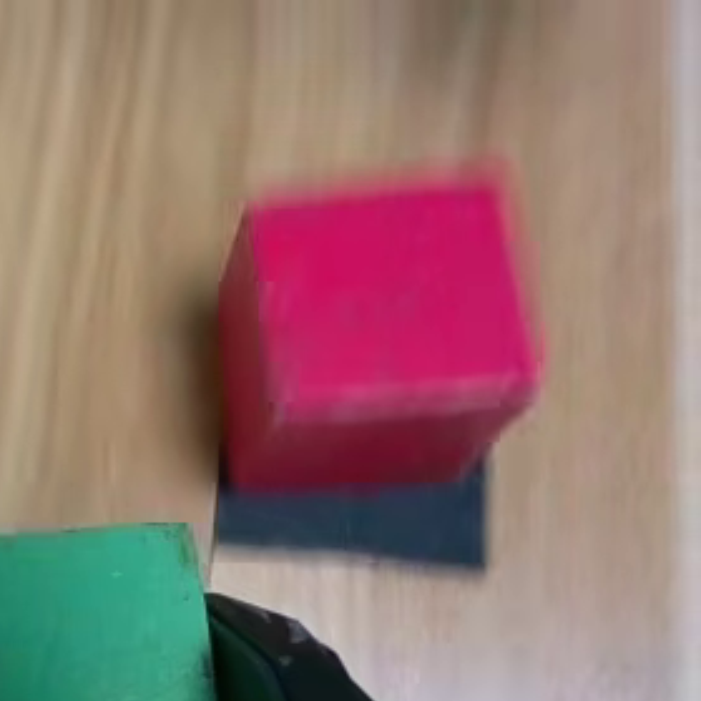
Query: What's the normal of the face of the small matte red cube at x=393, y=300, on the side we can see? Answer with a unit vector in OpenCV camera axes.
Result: [0.22, -0.45, -0.87]
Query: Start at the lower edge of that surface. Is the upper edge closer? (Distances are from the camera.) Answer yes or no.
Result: no
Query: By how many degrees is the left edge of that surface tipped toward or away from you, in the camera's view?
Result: 16° toward
